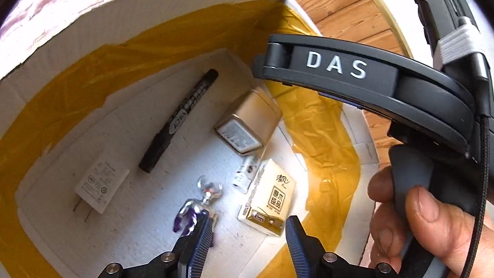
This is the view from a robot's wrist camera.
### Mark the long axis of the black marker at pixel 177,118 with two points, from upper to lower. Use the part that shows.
215,70 and 143,170

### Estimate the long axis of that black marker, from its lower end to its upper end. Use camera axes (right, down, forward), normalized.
[0.36, -0.76, 0.54]

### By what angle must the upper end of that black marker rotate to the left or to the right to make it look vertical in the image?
turn it 36° to the left

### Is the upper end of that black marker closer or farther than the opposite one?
farther

